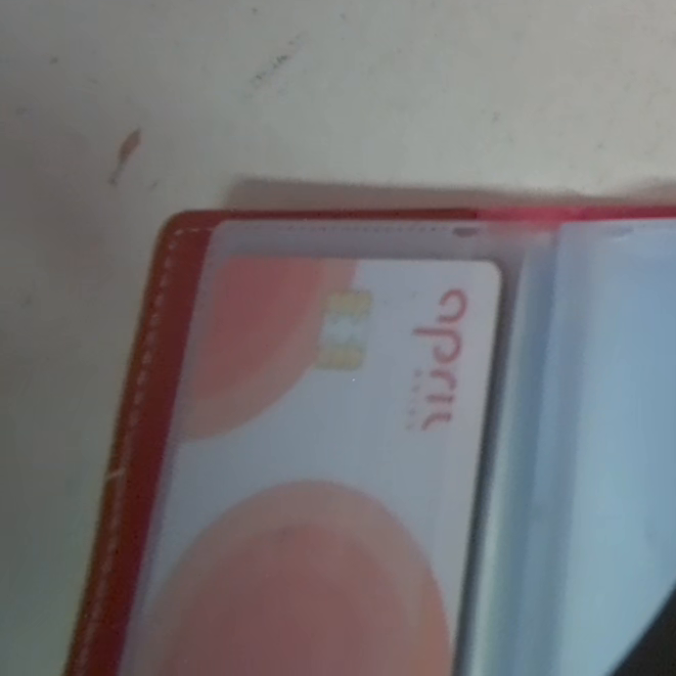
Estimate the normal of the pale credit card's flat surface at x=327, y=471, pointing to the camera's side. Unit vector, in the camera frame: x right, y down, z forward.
(-0.73, 0.05, -0.68)
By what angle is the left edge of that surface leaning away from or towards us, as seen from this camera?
Away from us by 47°.
